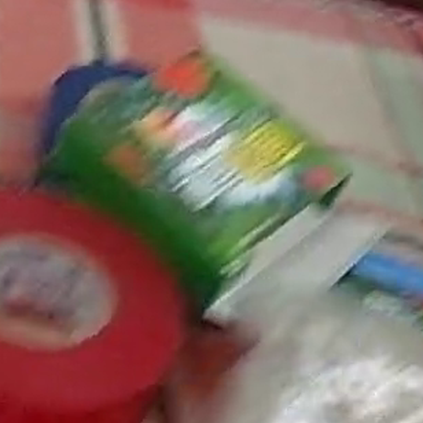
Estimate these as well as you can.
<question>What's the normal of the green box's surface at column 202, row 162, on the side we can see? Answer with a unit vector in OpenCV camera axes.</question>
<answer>[0.33, -0.62, -0.71]</answer>
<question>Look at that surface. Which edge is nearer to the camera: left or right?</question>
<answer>the left edge</answer>
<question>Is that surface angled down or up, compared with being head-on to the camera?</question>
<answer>up</answer>
